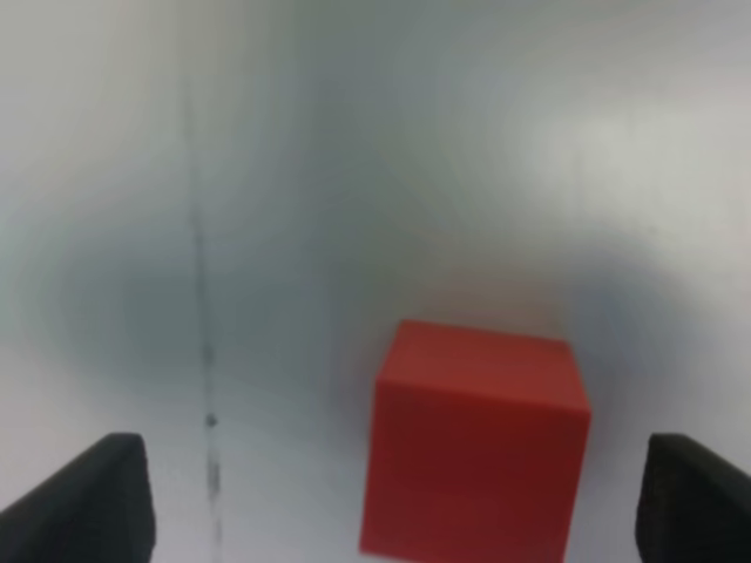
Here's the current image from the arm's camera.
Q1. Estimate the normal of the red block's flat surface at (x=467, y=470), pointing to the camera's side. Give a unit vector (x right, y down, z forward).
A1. (-0.25, 0.25, -0.94)

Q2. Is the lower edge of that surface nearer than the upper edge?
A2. No.

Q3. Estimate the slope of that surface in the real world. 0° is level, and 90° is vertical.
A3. 6 degrees.

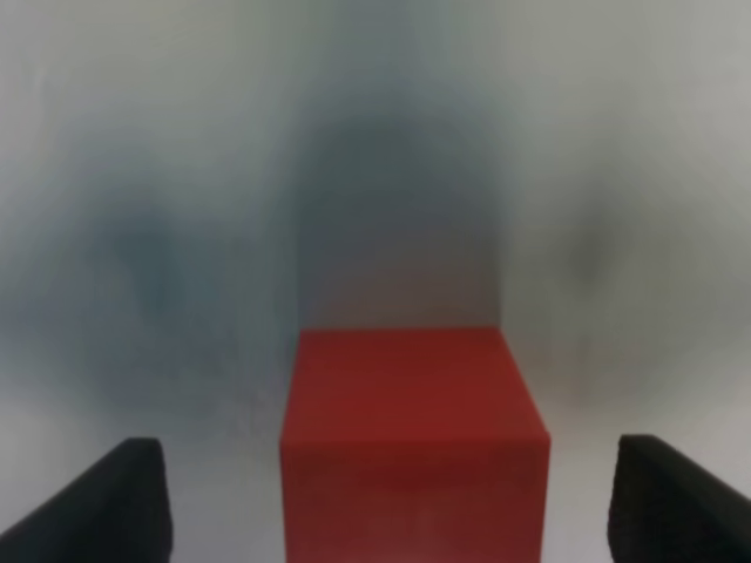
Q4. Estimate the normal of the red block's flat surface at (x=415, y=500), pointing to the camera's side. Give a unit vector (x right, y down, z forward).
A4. (-0.01, 0.33, -0.95)

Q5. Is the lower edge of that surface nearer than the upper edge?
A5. No.

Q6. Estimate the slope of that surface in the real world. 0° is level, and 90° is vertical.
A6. 1 degree.

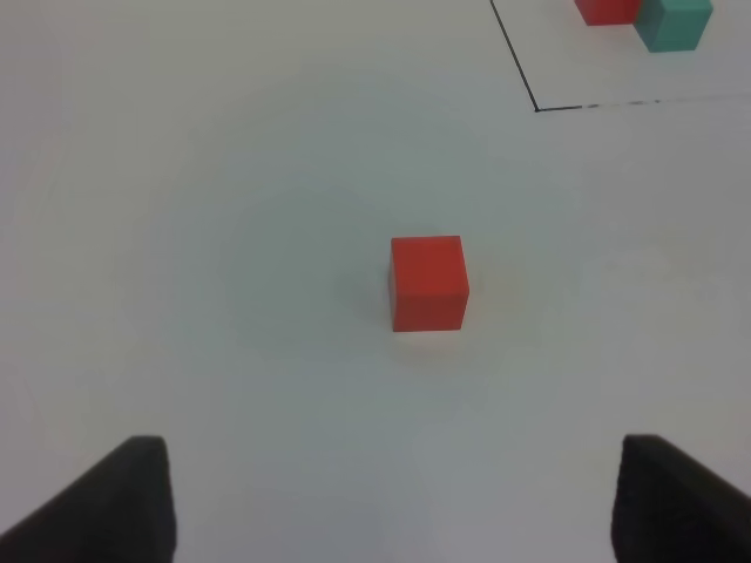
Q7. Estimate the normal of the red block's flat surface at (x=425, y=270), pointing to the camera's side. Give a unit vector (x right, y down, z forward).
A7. (0.00, -0.55, -0.84)

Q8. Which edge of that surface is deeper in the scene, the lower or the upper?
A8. The upper edge.

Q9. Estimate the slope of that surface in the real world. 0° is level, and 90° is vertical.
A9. 3 degrees.

